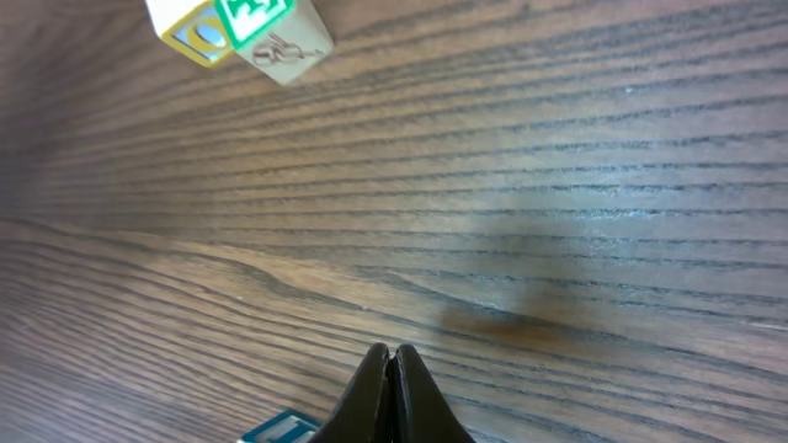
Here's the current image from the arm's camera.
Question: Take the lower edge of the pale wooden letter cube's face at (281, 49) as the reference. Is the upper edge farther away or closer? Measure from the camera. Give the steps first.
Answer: Normal (right, down, forward): x=0.40, y=0.88, z=-0.25
Result: Closer

